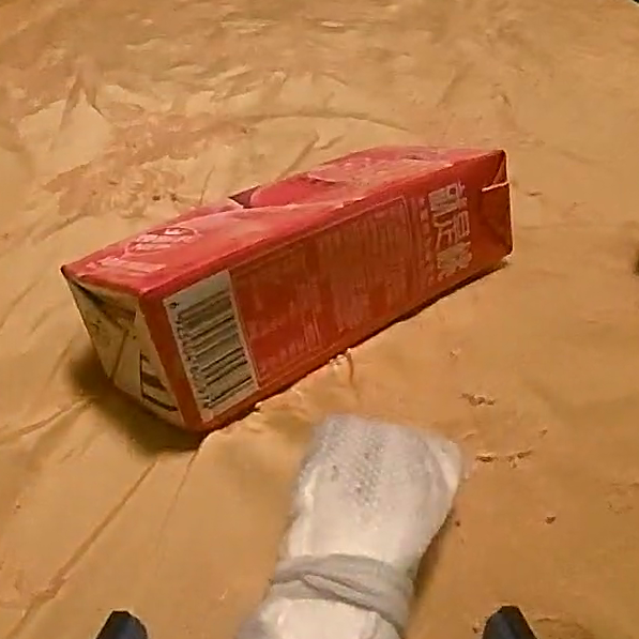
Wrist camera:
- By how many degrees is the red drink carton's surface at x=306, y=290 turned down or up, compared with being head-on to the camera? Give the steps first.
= Normal (right, down, forward): (0.61, 0.18, -0.77)
Result: Down by 10°
